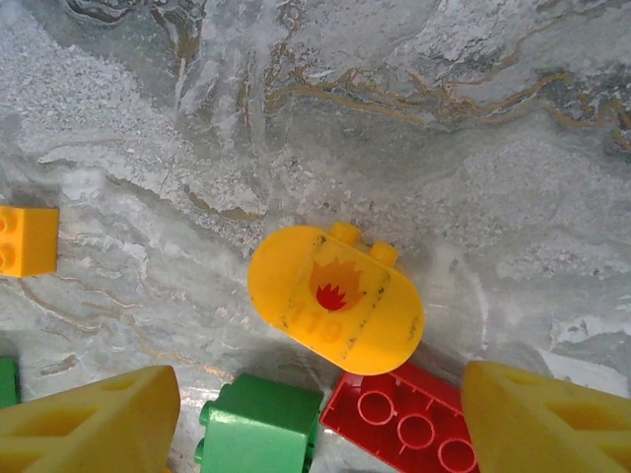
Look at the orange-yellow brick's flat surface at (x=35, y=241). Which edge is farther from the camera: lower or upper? lower
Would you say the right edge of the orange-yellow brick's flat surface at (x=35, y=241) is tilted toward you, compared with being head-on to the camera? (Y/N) N
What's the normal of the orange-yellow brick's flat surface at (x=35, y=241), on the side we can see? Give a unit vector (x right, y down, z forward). x=0.97, y=0.12, z=-0.21
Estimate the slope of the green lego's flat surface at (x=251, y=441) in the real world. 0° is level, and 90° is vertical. 2 degrees
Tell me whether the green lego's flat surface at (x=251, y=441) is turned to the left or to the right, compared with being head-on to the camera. left
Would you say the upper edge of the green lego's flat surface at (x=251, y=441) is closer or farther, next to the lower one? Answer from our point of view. closer
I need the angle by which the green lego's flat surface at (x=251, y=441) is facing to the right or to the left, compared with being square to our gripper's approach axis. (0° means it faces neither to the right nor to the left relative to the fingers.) left by 11 degrees
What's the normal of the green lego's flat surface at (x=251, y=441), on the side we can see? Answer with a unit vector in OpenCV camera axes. x=-0.19, y=0.08, z=-0.98
